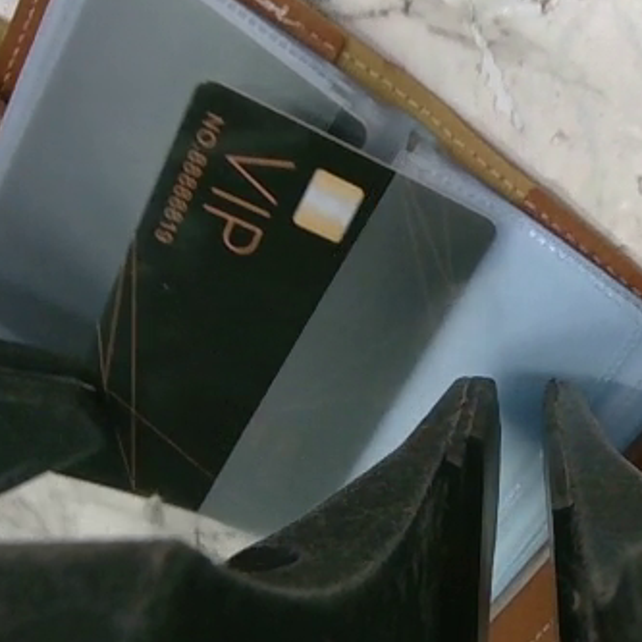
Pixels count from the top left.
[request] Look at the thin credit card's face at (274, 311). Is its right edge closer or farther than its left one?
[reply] Closer.
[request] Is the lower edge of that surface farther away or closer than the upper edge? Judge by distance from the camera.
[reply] Farther away.
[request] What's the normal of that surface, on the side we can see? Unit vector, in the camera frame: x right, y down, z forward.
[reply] (-0.28, 0.39, -0.87)
